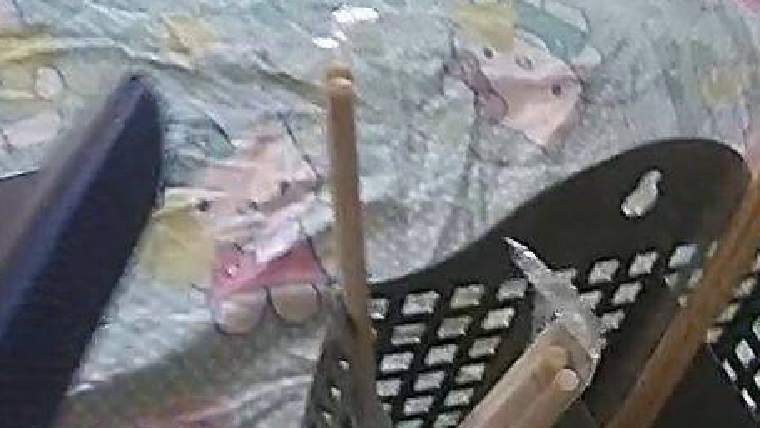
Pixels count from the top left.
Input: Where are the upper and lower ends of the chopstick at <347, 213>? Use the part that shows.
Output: <336, 62> and <361, 364>
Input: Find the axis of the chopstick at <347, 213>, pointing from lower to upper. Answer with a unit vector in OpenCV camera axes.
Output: (-0.04, -0.78, -0.63)
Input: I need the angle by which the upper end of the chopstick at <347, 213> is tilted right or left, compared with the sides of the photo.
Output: left by 5 deg
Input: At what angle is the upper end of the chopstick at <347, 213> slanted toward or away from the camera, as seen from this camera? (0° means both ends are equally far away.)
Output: toward the camera by 40 deg
